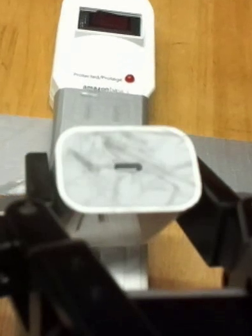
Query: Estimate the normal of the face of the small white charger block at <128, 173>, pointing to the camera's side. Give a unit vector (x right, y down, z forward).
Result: x=0.14, y=-0.30, z=-0.95
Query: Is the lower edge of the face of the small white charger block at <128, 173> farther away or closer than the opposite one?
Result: closer
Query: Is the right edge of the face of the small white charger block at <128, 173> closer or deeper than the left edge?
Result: deeper
